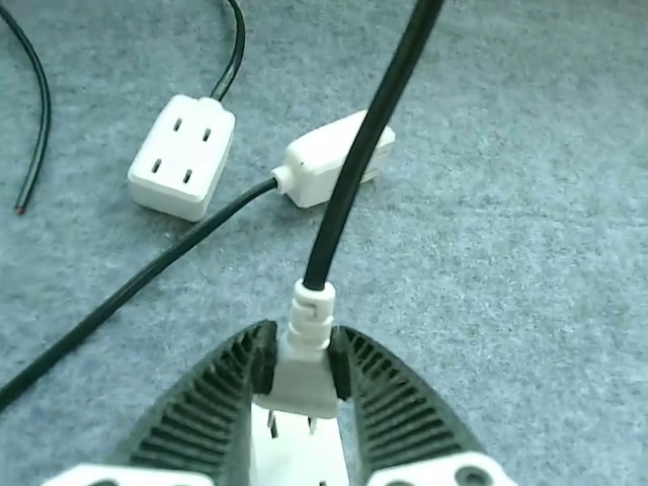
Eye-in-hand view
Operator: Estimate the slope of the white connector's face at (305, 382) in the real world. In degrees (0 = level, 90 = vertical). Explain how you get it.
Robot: Normal (right, down, forward): x=-0.06, y=0.20, z=-0.98
Up: x=0.22, y=-0.44, z=-0.87
Result: 41 degrees.
